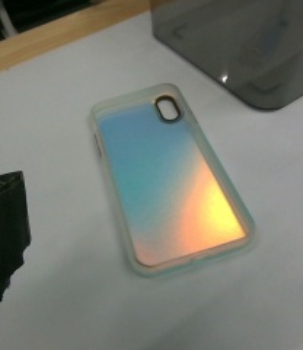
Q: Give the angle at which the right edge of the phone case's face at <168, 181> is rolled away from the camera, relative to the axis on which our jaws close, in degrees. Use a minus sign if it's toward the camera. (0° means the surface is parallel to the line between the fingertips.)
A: -5
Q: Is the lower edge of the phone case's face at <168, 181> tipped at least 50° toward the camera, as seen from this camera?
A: No
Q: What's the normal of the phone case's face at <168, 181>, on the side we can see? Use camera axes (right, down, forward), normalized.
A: [-0.08, -0.58, -0.81]
